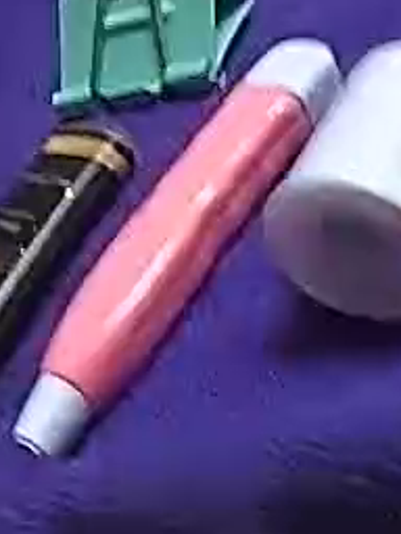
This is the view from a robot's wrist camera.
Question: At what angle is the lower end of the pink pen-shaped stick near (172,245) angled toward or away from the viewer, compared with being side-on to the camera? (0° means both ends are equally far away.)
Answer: 23° toward

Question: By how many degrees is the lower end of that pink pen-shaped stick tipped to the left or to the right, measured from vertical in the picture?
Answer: 35° left

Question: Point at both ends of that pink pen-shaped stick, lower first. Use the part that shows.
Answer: (36,455) and (325,47)

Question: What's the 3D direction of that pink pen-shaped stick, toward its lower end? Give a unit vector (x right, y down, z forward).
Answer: x=-0.55, y=0.74, z=-0.39

